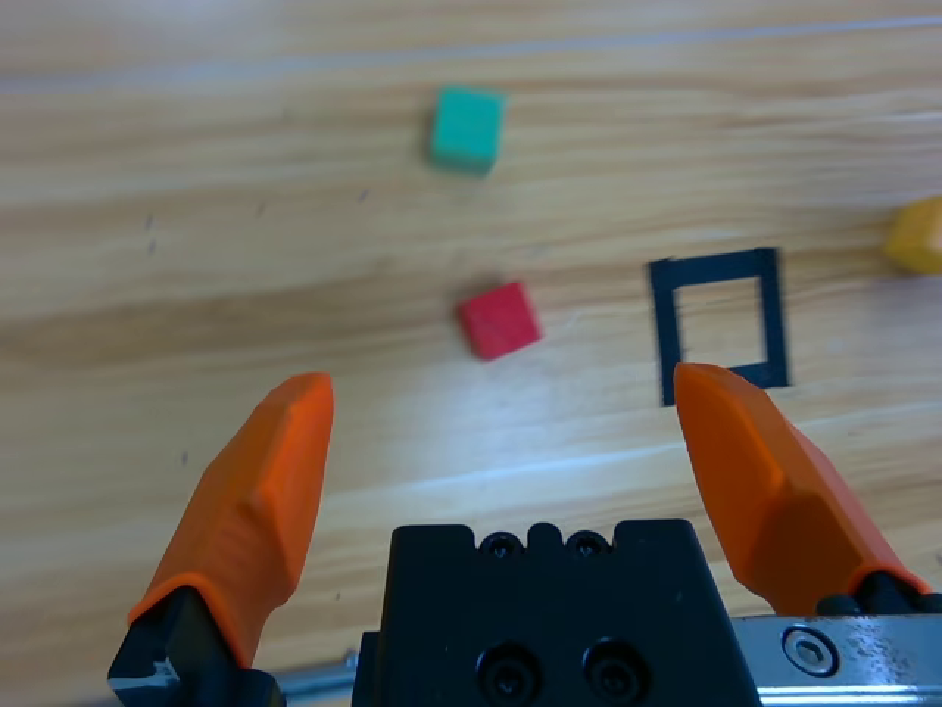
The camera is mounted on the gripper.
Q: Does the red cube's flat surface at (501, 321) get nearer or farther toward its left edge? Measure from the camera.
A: Nearer.
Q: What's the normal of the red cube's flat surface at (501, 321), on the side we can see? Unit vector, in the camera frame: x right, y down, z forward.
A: [0.13, 0.04, -0.99]
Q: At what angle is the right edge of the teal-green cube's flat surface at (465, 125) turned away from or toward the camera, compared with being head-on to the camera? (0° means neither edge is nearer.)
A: 5 degrees away.
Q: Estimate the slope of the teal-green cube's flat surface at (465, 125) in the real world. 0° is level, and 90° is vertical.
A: 2 degrees.
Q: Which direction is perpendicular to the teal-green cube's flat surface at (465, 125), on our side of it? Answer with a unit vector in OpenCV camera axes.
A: [0.10, 0.00, -1.00]
